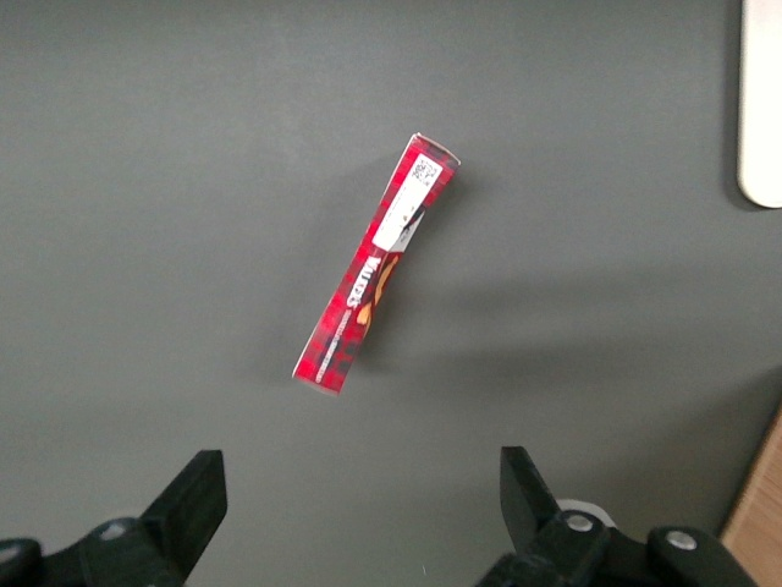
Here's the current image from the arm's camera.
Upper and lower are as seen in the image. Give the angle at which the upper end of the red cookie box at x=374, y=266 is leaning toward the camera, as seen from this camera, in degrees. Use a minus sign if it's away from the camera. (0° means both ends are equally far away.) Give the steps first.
Ends: upper x=437, y=143; lower x=312, y=386
Axis, lower to upper (right, down, forward): x=0.46, y=-0.85, z=-0.26
Result: 14
